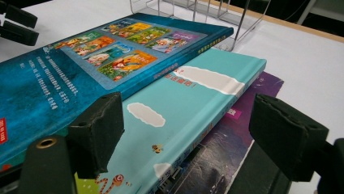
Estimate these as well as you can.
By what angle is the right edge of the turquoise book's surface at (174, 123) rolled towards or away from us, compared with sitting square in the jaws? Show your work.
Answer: Normal (right, down, forward): [-0.15, -0.75, -0.65]
Line between the fingertips: [1.00, 0.01, 0.01]
Result: Towards by 9°
